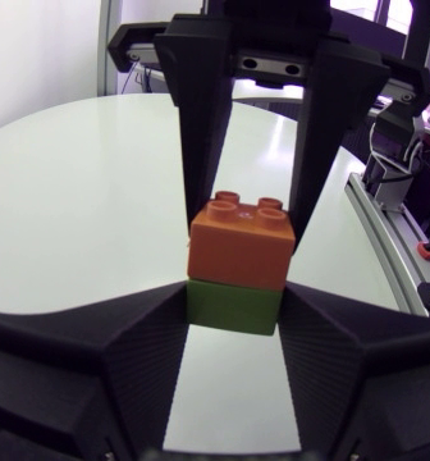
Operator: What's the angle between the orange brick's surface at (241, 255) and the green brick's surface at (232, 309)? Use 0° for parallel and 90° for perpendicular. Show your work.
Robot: Normal (right, down, forward): (-0.14, 0.34, -0.93)
Other normal: (-0.15, 0.34, -0.93)
Result: 1°
